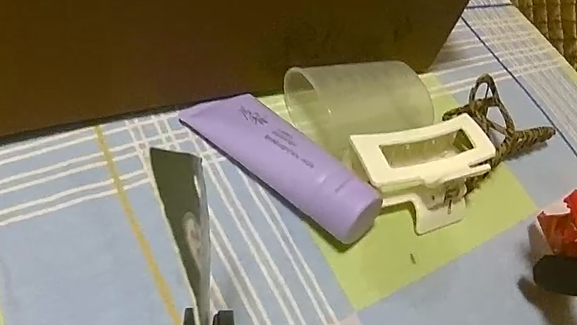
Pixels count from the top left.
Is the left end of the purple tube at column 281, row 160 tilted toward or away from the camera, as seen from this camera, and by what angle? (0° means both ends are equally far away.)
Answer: 33° away from the camera.
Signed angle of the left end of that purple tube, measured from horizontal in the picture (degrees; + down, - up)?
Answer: -37
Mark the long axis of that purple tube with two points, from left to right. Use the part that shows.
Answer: column 192, row 94 and column 370, row 228
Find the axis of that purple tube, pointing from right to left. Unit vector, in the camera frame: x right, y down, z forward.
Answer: [-0.69, -0.51, 0.51]
